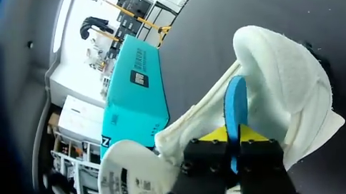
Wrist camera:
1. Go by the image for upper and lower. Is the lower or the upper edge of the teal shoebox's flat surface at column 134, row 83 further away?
upper
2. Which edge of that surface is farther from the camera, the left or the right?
right
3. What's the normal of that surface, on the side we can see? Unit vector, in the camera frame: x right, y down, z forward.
(0.45, -0.71, -0.54)
